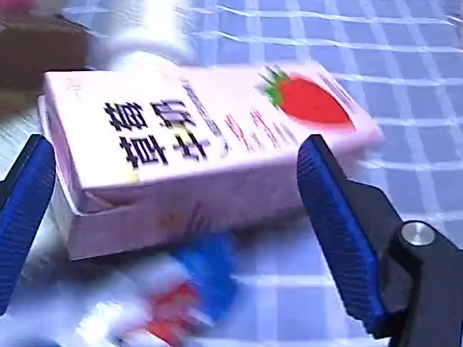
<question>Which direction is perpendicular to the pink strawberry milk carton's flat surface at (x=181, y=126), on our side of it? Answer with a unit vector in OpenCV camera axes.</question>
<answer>(0.35, -0.57, -0.74)</answer>
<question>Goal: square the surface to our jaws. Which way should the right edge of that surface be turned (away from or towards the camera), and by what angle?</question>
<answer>Turn it towards the camera by 15 deg</answer>
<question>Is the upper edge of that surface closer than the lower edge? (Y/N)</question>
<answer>N</answer>
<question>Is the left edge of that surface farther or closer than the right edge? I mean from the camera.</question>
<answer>Closer</answer>
